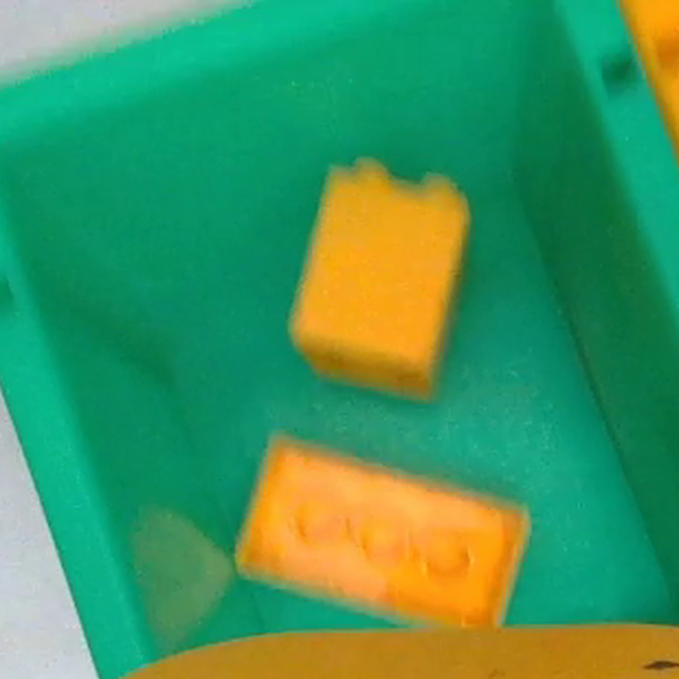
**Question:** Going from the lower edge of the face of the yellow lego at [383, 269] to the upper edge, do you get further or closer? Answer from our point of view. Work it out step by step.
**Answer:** Normal (right, down, forward): x=-0.08, y=-0.27, z=-0.96
Result: Further.

